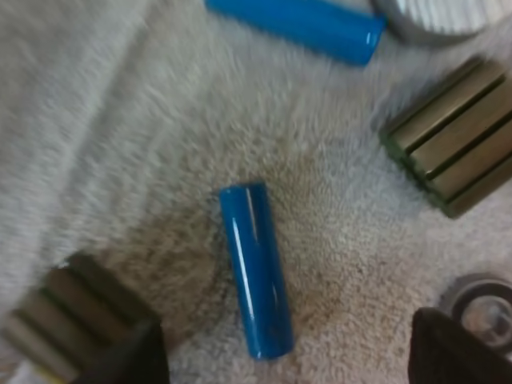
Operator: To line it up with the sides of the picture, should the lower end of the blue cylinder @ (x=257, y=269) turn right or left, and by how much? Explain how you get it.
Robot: Ends: lower (x=274, y=358); upper (x=240, y=184)
Result: turn it left by 11°
